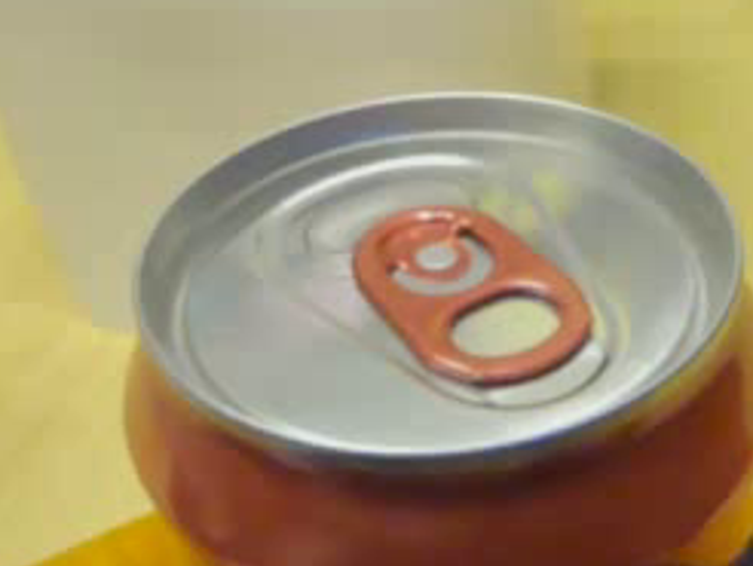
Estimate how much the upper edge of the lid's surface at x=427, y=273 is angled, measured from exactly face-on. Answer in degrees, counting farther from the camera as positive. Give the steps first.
Normal (right, down, forward): [-0.14, -0.58, -0.80]
Result: 36
